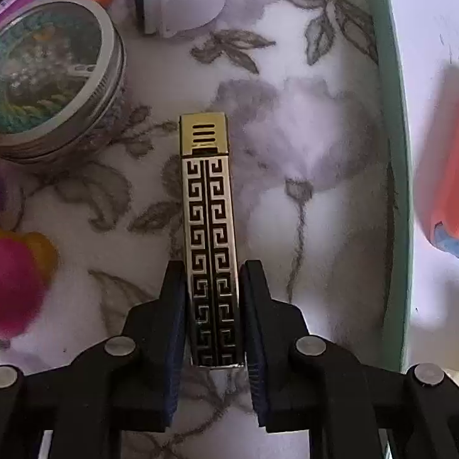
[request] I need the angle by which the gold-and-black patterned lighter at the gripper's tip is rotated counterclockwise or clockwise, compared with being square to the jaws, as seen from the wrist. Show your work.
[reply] Ends: upper <204, 112>; lower <217, 369>
Axis, lower to upper (right, down, forward): x=-0.06, y=-0.99, z=0.16
Fingers: x=-0.05, y=-0.40, z=0.92
Result: 4° counterclockwise
